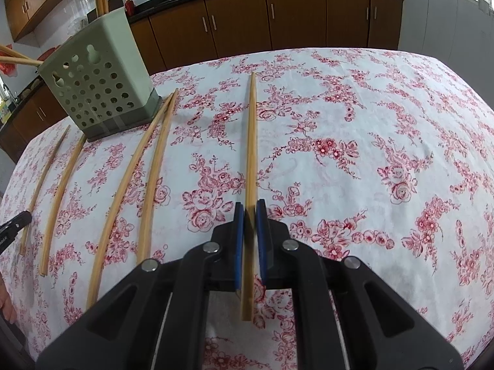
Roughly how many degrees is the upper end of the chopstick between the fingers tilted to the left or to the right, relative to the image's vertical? To the right by 2°
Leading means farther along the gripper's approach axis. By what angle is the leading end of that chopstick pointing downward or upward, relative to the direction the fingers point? Upward by 36°
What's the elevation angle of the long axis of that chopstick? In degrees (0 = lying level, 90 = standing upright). 0°
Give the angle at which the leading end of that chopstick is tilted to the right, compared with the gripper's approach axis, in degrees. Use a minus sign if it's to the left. 2
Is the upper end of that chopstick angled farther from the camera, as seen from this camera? Yes
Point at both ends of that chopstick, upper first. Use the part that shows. (253, 72) and (247, 320)
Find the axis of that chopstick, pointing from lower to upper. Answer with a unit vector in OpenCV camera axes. x=0.03, y=-0.85, z=0.53
